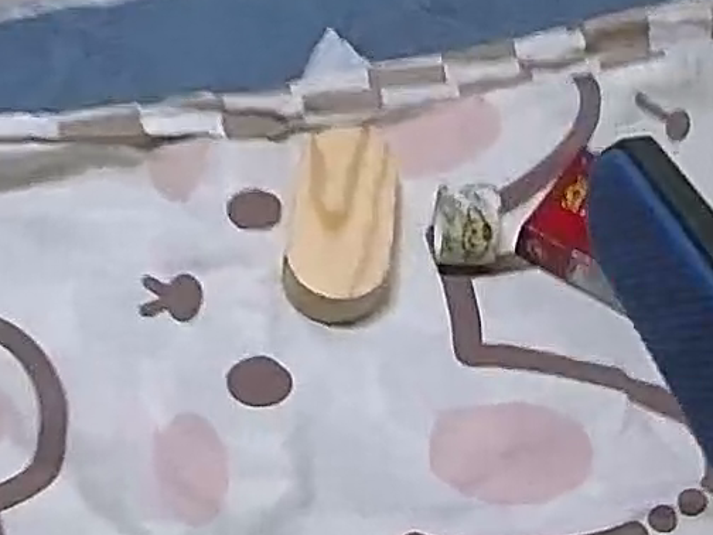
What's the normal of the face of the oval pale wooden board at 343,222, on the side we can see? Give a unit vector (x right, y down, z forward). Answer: [0.10, -0.49, -0.86]
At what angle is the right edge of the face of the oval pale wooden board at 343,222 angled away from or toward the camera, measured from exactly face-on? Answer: away from the camera by 6°
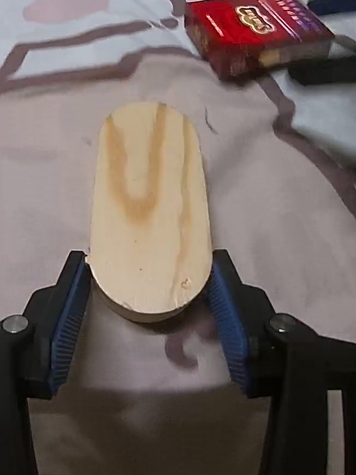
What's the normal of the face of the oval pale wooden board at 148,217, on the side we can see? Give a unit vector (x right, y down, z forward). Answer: [0.14, -0.38, -0.92]
